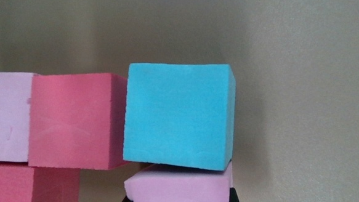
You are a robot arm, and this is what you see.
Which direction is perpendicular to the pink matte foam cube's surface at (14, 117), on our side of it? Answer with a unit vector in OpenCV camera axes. [-0.23, -0.11, -0.97]
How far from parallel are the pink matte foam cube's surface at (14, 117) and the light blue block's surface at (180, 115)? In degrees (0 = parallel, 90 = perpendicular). 2°
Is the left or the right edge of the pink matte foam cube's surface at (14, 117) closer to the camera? right
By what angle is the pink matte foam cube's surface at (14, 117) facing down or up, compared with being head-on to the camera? 4° up
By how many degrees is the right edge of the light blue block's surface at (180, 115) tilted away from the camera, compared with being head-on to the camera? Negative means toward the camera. -16
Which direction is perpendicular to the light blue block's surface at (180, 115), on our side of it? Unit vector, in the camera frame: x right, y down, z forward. [-0.27, -0.12, -0.96]
